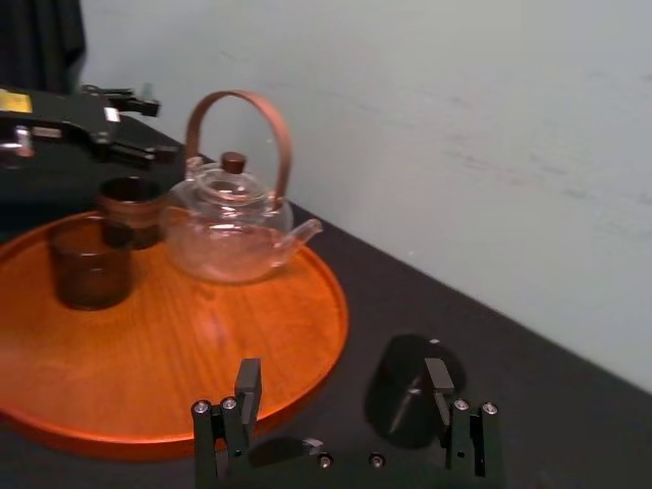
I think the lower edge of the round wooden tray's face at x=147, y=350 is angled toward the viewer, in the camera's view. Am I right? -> Yep
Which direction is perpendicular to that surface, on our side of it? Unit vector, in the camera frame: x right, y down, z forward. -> [0.22, -0.86, -0.47]
